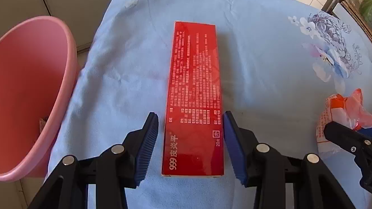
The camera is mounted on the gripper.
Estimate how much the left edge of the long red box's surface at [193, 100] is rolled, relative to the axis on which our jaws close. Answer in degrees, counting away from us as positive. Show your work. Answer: Normal (right, down, forward): [0.08, -0.35, -0.93]
Line between the fingertips: [1.00, 0.01, -0.02]
Result: -5
